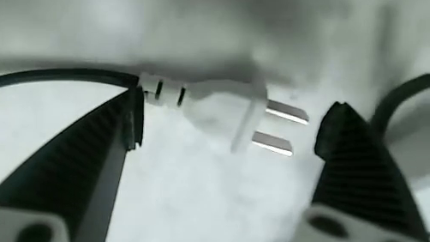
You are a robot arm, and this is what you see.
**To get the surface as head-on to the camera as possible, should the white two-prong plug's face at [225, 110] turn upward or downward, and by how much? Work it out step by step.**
Normal (right, down, forward): [0.23, 0.63, -0.75]
Result: Turn it 39 degrees upward

